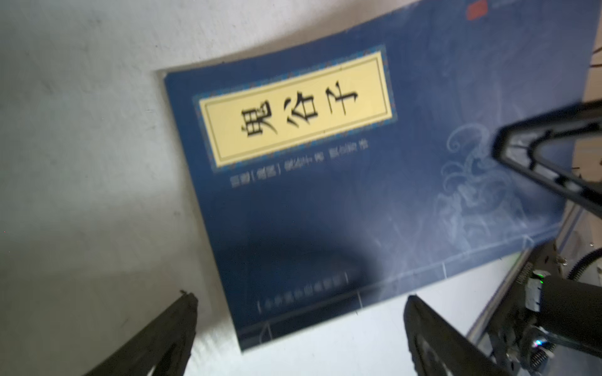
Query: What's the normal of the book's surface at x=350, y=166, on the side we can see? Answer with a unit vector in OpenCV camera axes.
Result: [0.07, 0.10, -0.99]
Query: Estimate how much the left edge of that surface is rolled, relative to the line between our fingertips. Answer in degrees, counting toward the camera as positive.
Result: 3
